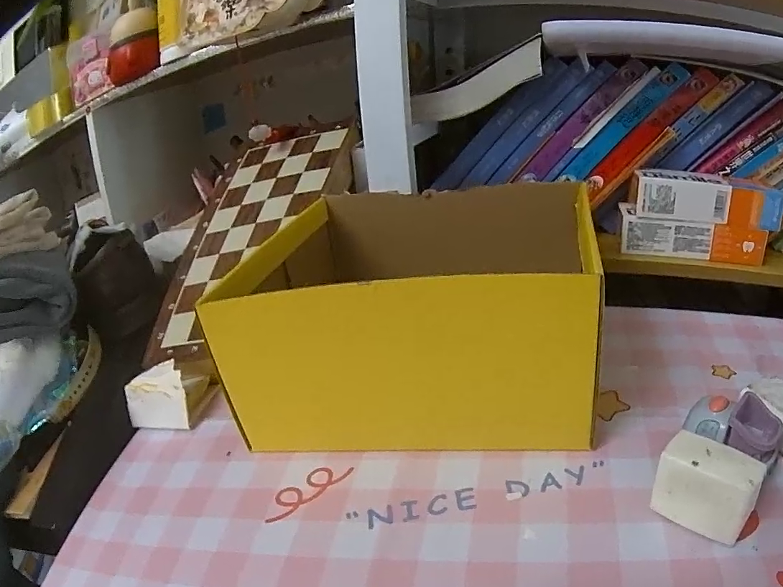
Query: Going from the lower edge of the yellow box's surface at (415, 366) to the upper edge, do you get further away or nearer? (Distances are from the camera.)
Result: nearer
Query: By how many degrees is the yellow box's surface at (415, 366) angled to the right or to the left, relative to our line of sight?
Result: 14 deg left
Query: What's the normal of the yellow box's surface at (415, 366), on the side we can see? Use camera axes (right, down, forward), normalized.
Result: (-0.25, 0.43, -0.87)
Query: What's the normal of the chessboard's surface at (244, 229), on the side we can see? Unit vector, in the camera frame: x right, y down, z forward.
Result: (-0.28, -0.58, -0.76)
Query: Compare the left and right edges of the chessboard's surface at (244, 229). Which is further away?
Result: left
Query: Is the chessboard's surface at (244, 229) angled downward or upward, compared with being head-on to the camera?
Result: up
